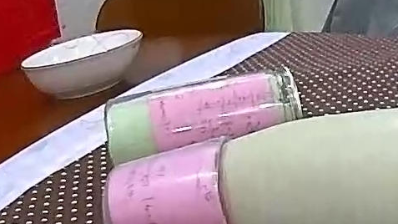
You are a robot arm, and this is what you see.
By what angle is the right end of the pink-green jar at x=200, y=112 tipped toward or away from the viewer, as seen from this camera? away by 4°
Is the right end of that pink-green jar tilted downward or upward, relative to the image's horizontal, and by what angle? up by 13°
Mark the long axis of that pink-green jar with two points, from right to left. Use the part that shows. x=298, y=91 and x=104, y=137
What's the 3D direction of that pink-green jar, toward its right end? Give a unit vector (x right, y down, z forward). (0.97, -0.22, 0.07)
